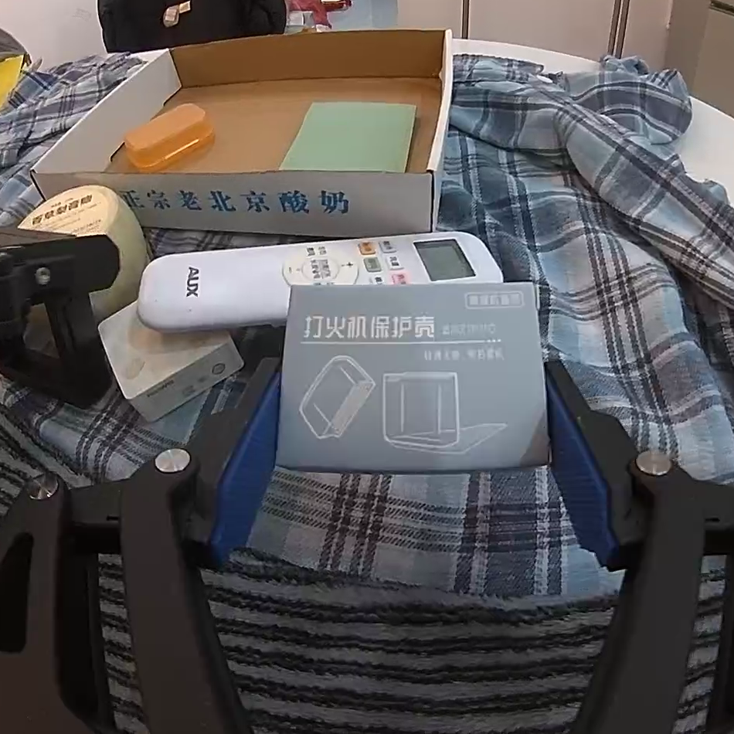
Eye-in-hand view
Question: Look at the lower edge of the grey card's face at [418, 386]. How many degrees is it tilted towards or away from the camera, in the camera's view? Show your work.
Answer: Normal (right, down, forward): x=-0.09, y=-0.30, z=-0.95
Result: Towards the camera by 15°.

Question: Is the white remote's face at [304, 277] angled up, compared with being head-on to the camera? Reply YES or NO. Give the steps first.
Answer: Normal (right, down, forward): x=0.07, y=-0.60, z=-0.80
Result: YES

